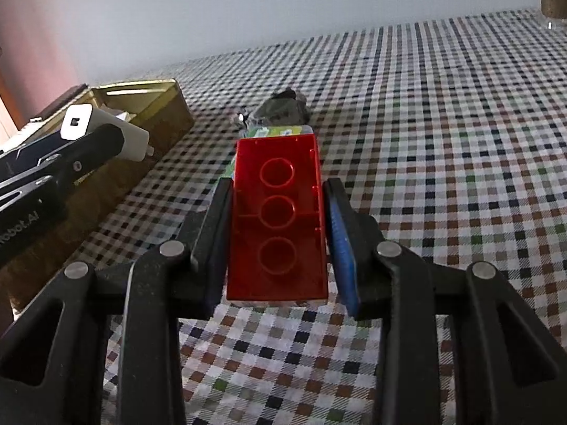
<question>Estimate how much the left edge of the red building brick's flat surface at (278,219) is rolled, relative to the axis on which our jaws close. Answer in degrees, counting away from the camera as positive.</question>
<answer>5</answer>
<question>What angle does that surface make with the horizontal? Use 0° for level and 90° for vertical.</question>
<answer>27°</answer>
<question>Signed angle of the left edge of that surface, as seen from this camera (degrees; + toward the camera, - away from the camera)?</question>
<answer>-4</answer>
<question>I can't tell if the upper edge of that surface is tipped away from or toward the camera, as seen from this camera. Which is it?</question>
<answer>away from the camera</answer>
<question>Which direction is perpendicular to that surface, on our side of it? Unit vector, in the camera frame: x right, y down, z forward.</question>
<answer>x=-0.06, y=-0.31, z=-0.95</answer>
